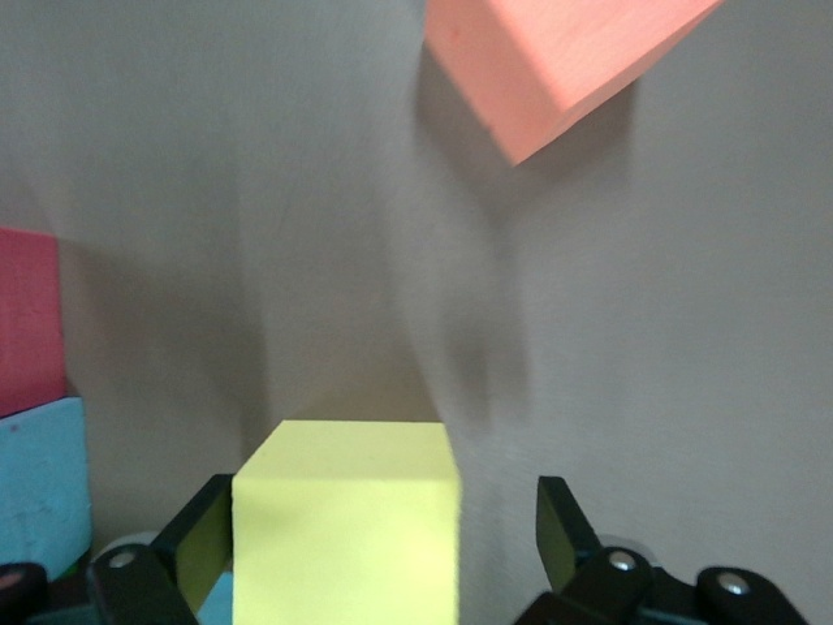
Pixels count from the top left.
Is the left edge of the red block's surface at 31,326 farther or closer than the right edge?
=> closer
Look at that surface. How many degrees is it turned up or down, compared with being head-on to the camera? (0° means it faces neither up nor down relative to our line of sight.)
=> 2° up
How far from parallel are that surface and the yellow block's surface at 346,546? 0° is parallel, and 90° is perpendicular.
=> 90°
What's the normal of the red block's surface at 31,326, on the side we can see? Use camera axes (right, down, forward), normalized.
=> x=1.00, y=-0.02, z=0.02
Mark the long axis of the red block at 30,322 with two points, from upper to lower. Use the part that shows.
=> 28,230 and 32,413
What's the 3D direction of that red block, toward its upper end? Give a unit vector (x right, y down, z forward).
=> x=-0.02, y=-1.00, z=0.01
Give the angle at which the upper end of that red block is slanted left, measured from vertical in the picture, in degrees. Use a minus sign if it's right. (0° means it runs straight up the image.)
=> 1
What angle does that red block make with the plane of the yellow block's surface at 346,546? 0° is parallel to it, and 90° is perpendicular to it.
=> 1°
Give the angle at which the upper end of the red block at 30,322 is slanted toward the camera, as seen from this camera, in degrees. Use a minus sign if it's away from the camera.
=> 0
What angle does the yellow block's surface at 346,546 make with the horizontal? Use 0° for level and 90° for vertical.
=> 2°
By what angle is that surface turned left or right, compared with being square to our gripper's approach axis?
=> 2° right
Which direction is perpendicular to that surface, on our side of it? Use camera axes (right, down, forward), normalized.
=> x=0.03, y=0.01, z=-1.00
